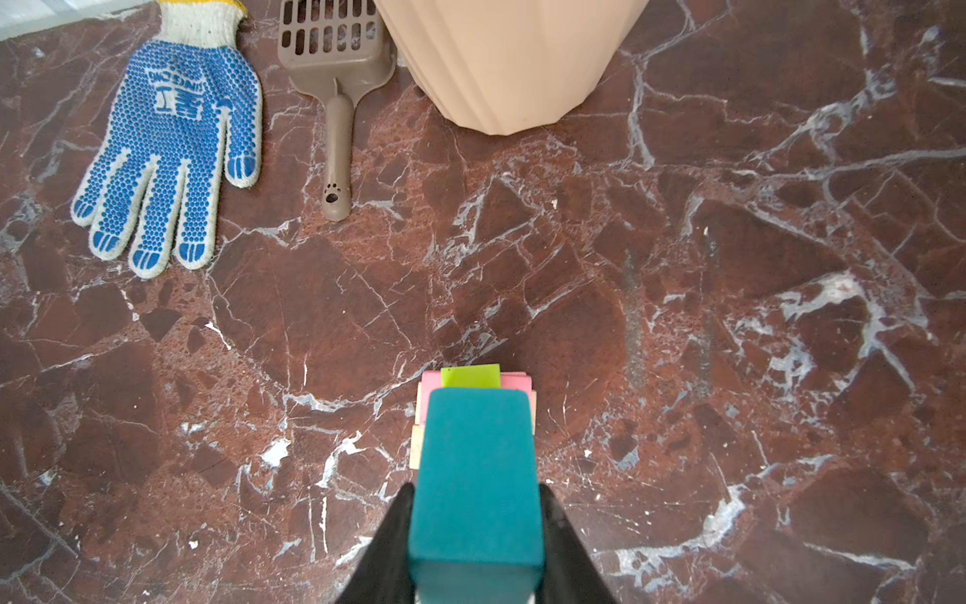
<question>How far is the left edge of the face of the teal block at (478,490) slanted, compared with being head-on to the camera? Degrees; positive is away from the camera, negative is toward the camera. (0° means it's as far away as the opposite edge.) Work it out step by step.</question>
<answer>Normal (right, down, forward): (0.04, -0.75, -0.66)
Result: -2</answer>
